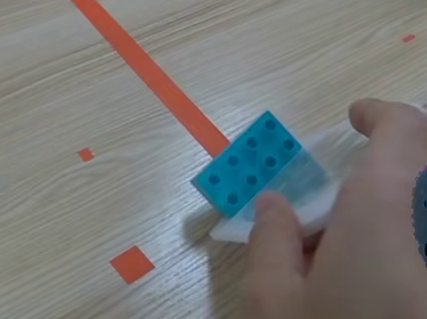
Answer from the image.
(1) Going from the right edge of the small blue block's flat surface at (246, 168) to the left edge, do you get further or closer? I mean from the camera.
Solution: Closer
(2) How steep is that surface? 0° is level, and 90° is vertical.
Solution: 26 degrees
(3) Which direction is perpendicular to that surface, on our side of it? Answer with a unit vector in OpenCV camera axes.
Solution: [0.29, -0.22, -0.93]
